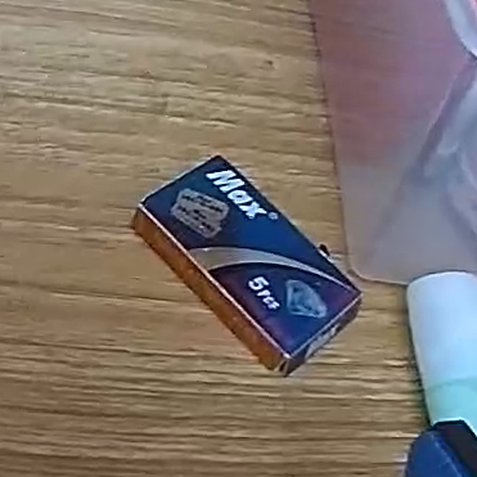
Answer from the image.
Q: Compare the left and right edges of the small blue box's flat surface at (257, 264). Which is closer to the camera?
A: the left edge
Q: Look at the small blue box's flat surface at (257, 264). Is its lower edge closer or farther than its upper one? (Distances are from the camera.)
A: closer
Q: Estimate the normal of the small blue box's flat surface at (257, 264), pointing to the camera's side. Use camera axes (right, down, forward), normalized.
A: x=0.27, y=-0.56, z=-0.78
